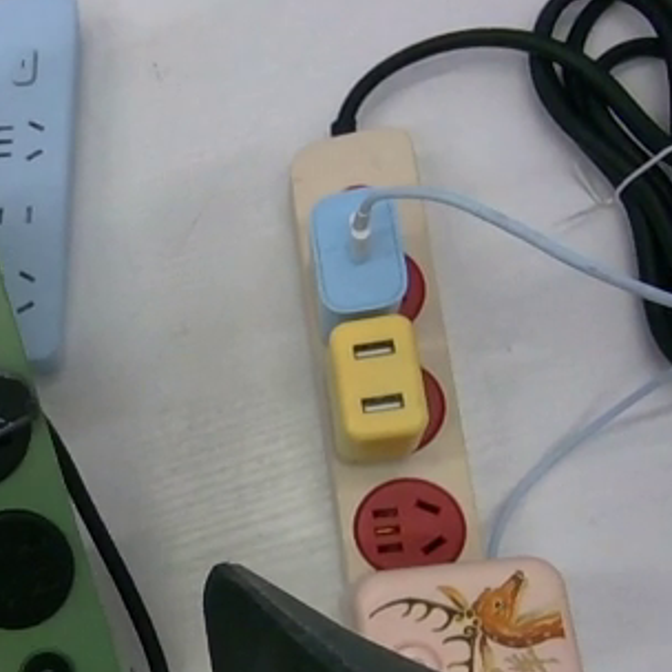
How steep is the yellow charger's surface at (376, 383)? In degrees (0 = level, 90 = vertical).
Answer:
2 deg.
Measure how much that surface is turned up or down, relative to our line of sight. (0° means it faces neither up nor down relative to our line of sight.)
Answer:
Up by 15 deg.
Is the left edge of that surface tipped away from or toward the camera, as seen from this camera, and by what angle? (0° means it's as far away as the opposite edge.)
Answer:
Toward by 3 deg.
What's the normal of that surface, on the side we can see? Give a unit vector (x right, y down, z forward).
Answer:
[0.00, -0.31, -0.95]
